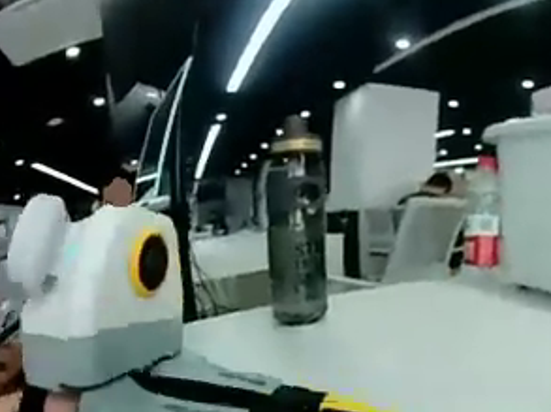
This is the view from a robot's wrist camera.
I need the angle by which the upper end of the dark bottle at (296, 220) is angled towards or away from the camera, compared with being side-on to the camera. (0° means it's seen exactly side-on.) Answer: 2° away
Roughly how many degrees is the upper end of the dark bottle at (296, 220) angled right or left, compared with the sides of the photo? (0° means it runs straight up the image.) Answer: 1° left
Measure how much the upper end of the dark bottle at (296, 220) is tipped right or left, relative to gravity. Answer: 0°
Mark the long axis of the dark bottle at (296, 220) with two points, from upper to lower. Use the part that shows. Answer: (298, 117) and (302, 324)
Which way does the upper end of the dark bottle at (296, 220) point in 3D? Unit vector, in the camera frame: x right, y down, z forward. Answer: (-0.06, -1.00, 0.07)
